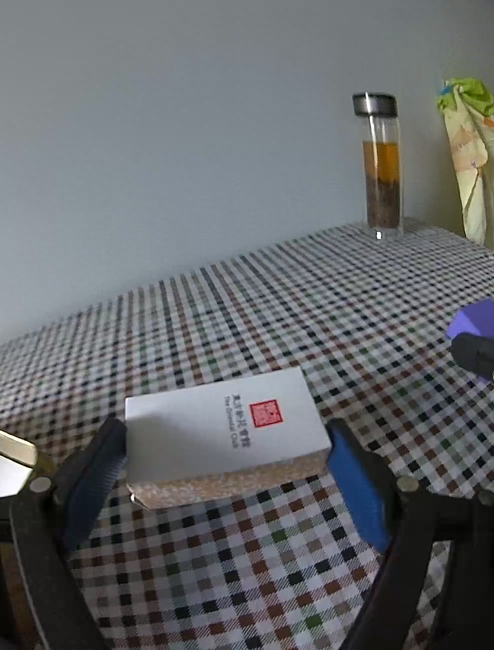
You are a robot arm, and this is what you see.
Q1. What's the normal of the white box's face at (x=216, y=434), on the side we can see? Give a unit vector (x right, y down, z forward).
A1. [-0.07, -0.72, -0.69]

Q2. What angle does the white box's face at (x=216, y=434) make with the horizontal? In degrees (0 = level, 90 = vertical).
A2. 10°

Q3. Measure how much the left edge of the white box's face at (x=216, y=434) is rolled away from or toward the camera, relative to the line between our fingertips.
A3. 8° away

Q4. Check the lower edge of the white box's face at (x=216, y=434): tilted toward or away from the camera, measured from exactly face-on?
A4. toward

